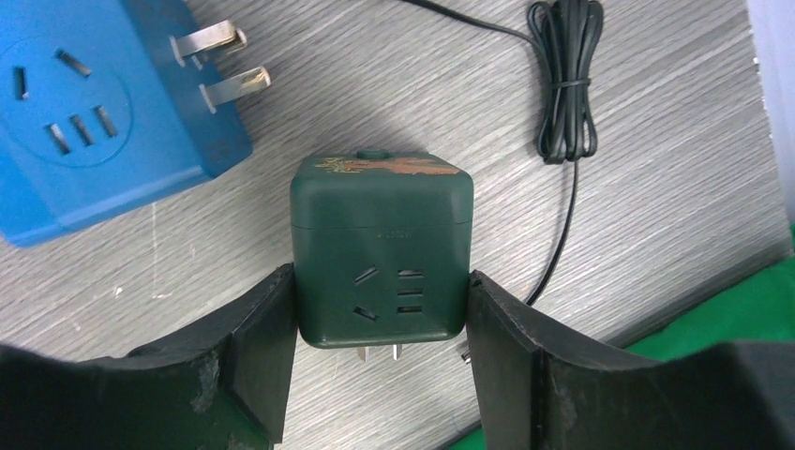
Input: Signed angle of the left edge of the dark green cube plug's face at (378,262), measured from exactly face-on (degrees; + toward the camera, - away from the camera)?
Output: 4
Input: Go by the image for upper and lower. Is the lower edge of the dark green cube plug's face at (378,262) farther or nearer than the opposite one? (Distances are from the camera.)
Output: Farther
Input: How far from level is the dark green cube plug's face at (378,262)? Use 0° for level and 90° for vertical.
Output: 2°
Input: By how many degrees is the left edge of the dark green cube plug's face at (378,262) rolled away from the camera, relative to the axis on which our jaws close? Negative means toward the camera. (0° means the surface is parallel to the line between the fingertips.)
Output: -6
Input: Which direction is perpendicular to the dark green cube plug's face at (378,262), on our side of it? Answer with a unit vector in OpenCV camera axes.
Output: x=0.12, y=0.25, z=-0.96
